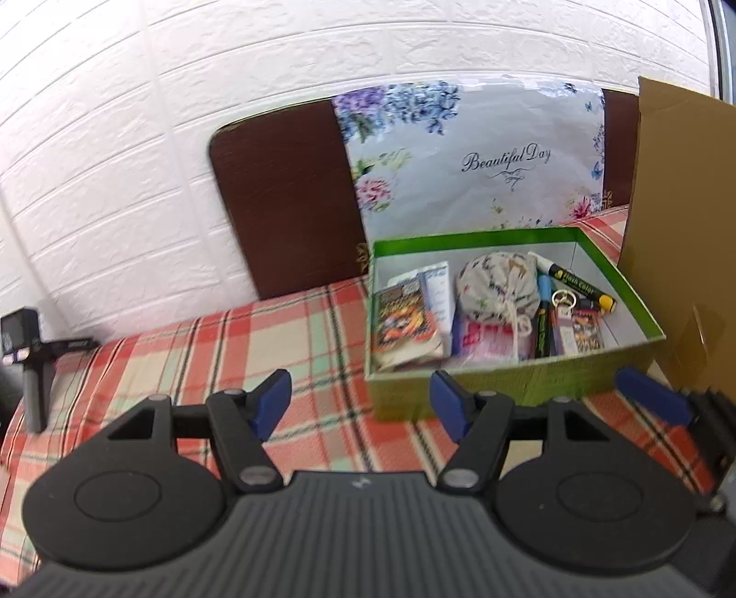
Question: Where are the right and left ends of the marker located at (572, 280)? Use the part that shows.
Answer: (615, 307) and (527, 255)

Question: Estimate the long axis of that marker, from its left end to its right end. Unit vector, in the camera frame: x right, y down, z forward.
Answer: [0.46, 0.47, -0.75]

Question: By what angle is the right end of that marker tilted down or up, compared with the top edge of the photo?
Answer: Down by 30 deg.

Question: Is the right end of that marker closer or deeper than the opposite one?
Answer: Closer.

